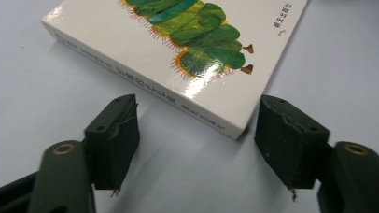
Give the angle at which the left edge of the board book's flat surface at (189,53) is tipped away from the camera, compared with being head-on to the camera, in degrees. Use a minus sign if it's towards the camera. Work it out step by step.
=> Normal (right, down, forward): [0.08, -0.44, -0.89]
Result: -6
